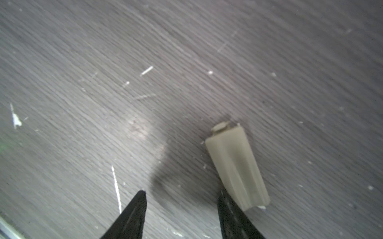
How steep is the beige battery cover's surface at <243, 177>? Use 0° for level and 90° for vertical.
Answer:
3°
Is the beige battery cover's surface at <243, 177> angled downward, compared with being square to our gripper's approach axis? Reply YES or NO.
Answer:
NO
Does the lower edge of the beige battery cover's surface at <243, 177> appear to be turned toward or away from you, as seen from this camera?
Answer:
away
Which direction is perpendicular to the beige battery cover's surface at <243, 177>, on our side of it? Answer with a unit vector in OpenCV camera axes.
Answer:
(-0.04, 0.17, -0.98)
